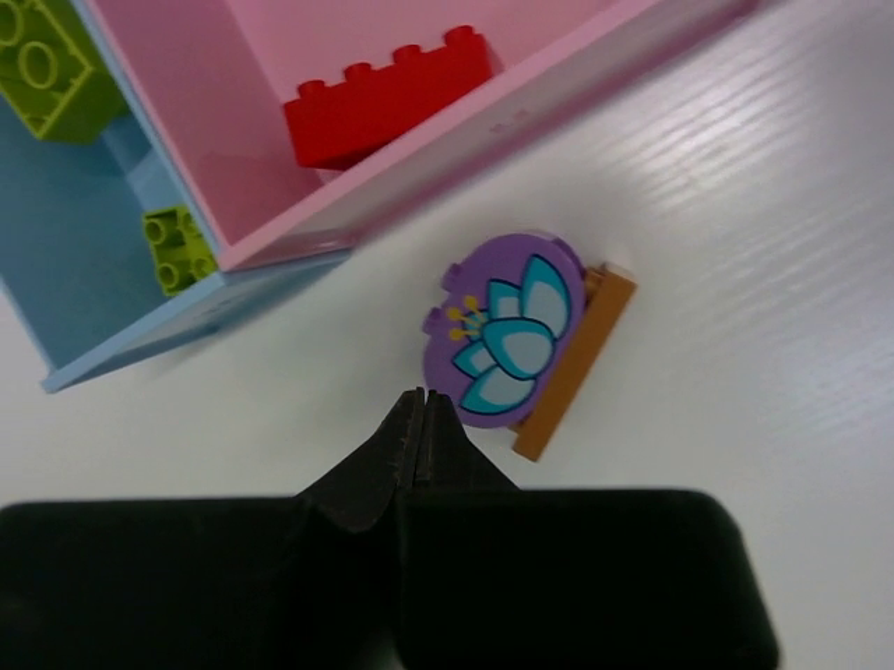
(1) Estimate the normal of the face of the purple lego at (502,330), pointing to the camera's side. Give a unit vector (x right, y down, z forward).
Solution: x=-0.27, y=0.21, z=-0.94
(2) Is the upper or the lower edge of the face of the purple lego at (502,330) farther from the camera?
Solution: Lower
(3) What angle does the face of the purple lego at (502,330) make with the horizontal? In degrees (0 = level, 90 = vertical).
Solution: 1 degree
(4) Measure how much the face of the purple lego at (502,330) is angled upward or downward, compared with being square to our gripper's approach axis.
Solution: 38 degrees up
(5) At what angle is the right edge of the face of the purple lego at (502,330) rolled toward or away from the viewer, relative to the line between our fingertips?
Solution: 16 degrees toward
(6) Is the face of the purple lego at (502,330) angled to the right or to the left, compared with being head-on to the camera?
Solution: Left
